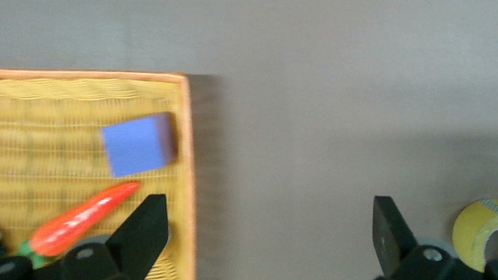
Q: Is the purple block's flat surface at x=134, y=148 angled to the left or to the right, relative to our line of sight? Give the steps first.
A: Normal (right, down, forward): [-0.09, 0.19, -0.98]
Result: to the left
